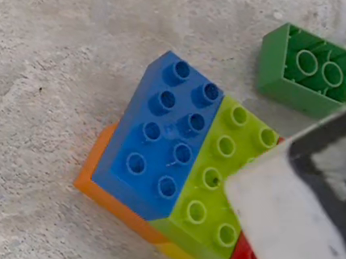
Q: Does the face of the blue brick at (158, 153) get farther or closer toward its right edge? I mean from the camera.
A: Farther.
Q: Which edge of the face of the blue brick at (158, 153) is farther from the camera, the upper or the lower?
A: Upper.
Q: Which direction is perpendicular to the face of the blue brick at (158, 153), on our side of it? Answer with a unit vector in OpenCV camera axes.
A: [0.44, -0.19, -0.88]
